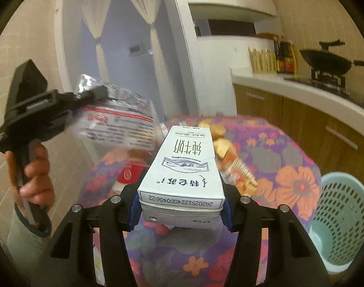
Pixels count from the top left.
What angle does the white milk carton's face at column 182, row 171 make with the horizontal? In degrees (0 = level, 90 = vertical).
16 deg
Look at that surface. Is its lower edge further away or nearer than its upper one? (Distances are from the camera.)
nearer
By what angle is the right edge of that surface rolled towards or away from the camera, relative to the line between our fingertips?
1 deg away
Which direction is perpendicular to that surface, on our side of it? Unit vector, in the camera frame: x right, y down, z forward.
(0.03, -0.90, -0.43)
